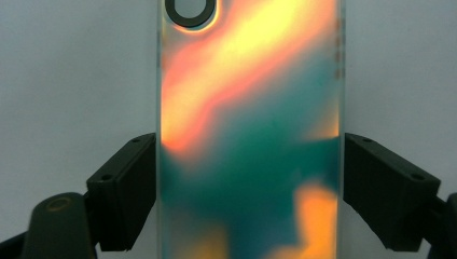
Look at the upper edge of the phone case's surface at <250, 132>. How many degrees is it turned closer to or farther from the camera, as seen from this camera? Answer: 1 degree closer to the camera
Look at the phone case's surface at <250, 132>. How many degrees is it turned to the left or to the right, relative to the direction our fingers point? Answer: 1 degree to the right
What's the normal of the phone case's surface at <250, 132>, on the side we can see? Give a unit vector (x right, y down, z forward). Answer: [0.01, 0.00, -1.00]
